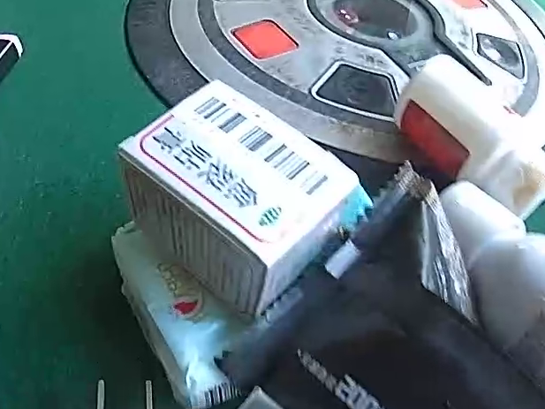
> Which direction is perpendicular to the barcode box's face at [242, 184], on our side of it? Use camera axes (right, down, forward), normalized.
(0.09, -0.54, -0.83)
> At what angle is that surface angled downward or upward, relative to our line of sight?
35 deg upward
